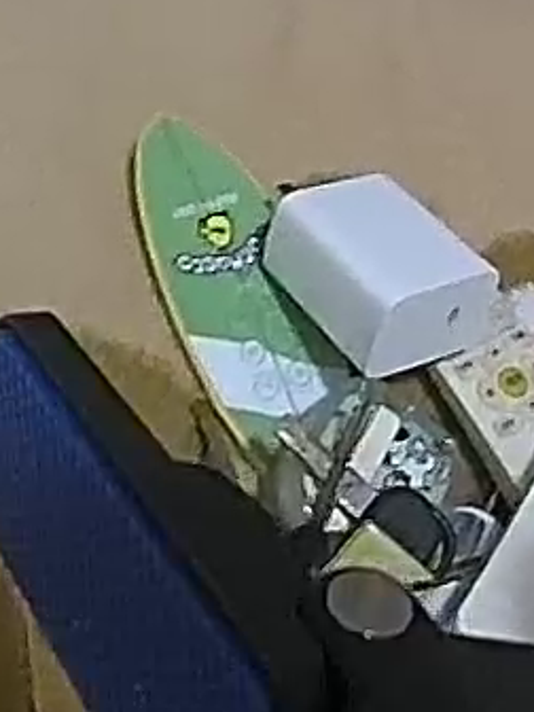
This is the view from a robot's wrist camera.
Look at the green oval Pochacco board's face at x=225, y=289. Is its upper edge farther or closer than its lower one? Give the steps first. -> Normal (right, down, forward): x=0.34, y=-0.47, z=-0.82
Result: farther
